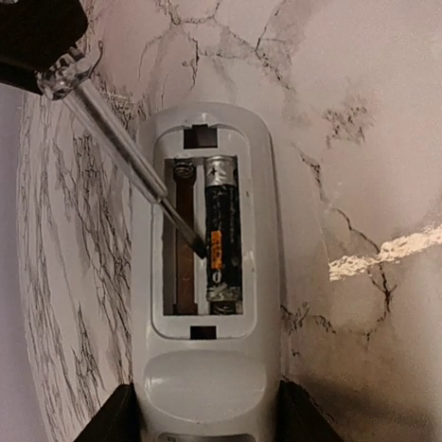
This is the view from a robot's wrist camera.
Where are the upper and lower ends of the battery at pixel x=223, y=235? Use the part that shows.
x=219, y=156 and x=227, y=314
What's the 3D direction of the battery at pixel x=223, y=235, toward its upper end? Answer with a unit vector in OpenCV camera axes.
x=-0.05, y=-0.97, z=0.23
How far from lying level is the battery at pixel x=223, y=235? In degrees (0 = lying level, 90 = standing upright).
5°
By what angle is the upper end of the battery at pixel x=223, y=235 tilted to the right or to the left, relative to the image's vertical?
3° left
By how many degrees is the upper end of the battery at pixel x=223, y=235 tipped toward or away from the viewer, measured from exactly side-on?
11° away
